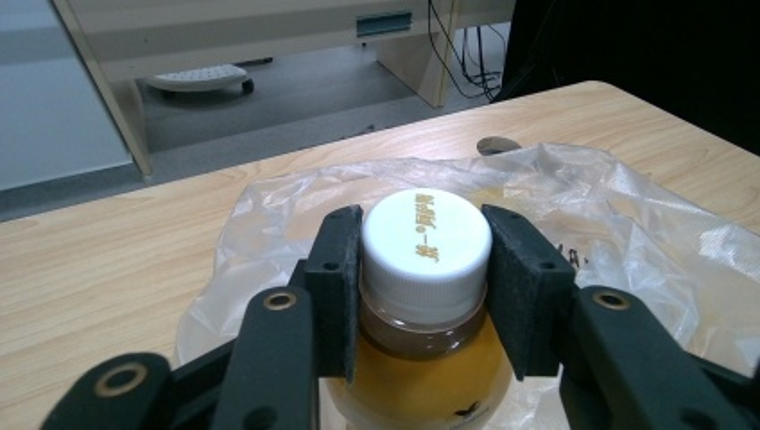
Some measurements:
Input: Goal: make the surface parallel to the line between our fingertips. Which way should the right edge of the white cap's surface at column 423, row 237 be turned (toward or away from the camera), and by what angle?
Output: Turn it toward the camera by 1°
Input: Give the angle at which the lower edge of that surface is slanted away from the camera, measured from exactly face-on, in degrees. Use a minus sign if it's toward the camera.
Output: -47
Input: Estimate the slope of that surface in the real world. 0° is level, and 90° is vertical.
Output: 4°
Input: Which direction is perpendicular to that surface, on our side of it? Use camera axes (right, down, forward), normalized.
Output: [0.01, -0.77, -0.64]
